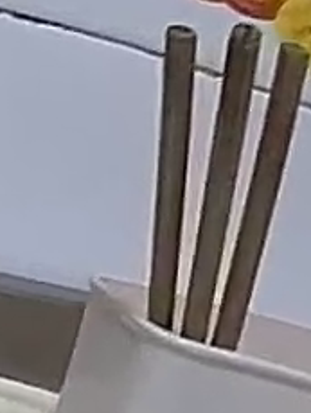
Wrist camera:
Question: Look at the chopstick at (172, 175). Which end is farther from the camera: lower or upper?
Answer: the lower end

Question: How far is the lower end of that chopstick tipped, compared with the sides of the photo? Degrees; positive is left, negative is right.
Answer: 4

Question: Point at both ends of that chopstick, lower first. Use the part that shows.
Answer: (159, 326) and (181, 25)

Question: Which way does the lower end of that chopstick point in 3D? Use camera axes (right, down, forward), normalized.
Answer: x=-0.08, y=0.84, z=0.54

